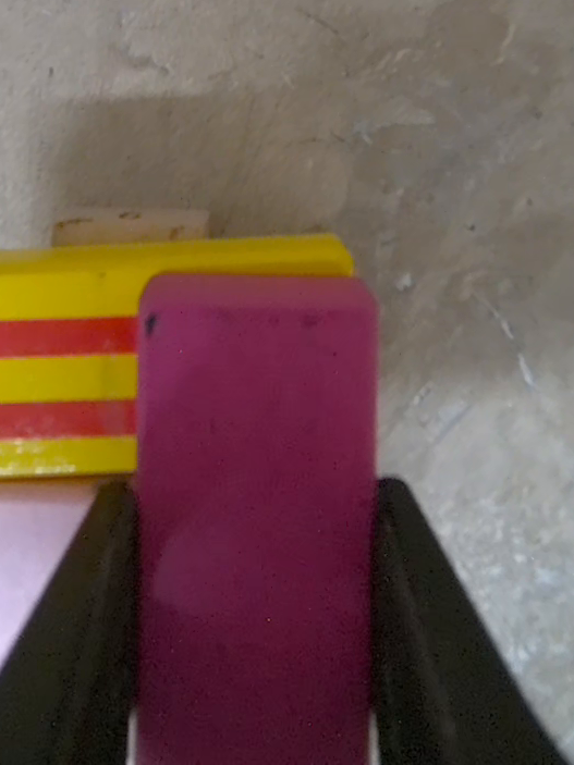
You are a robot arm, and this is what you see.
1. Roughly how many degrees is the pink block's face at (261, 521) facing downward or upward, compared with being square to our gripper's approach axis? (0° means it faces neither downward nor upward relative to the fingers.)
32 degrees upward
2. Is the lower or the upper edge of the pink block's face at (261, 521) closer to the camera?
the upper edge
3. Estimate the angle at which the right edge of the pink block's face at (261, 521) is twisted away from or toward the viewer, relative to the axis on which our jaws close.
2 degrees toward the viewer
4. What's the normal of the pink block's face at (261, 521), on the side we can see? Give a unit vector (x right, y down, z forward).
(0.02, 0.25, -0.97)
